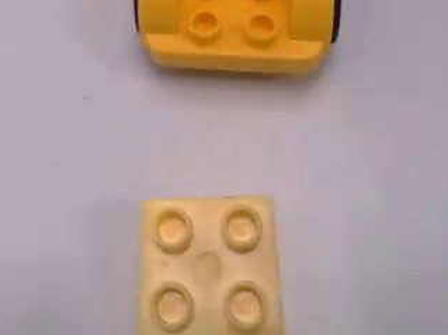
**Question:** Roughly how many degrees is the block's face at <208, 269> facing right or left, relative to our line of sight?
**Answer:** Left by 2 deg

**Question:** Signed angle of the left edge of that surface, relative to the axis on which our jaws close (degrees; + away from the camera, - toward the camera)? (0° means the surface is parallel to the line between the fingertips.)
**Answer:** 4

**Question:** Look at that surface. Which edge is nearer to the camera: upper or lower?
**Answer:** The lower edge

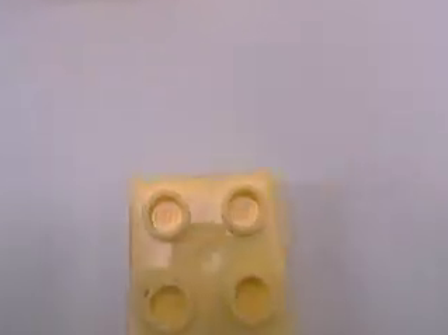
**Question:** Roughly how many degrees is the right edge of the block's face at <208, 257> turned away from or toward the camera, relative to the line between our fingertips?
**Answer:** Away from the camera by 6 deg

